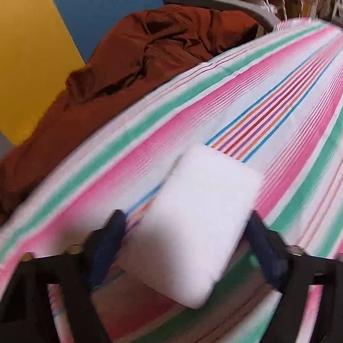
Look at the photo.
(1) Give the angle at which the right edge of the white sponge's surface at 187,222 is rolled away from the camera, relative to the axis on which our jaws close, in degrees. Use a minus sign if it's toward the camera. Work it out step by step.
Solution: Normal (right, down, forward): (-0.10, -0.37, -0.92)
Line between the fingertips: (1.00, 0.01, -0.05)
Result: -3
